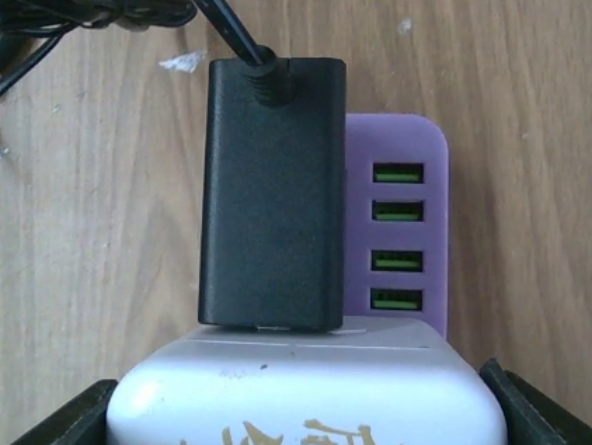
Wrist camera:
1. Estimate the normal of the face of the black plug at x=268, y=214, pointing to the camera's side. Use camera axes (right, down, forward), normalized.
[-0.02, -0.13, -0.99]
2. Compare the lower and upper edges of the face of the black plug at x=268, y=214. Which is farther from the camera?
upper
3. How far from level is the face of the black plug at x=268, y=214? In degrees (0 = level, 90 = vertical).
5 degrees
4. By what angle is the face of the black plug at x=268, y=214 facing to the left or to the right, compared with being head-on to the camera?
left by 4 degrees
